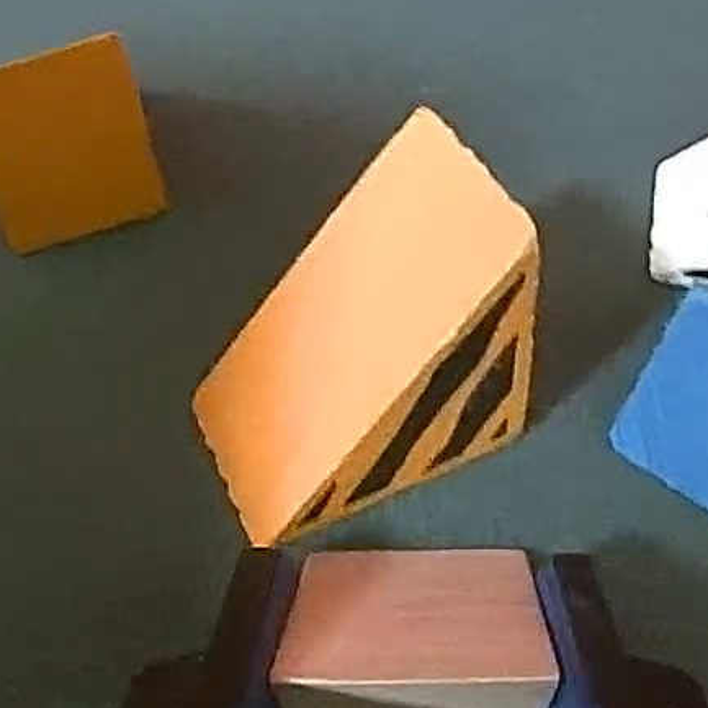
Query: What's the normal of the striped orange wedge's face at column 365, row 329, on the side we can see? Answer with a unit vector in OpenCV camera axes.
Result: (-0.68, -0.19, -0.71)
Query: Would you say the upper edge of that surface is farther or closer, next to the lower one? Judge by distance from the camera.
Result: farther
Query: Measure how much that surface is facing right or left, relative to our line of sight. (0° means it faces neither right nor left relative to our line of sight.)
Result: left by 44 deg
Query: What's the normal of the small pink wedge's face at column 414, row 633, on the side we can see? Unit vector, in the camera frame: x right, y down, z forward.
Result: (-0.02, -0.90, -0.43)
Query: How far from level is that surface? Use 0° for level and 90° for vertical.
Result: 26 deg
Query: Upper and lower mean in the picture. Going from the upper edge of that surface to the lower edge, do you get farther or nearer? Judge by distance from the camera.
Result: nearer
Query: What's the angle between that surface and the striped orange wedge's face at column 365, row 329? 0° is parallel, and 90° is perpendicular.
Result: 61 deg
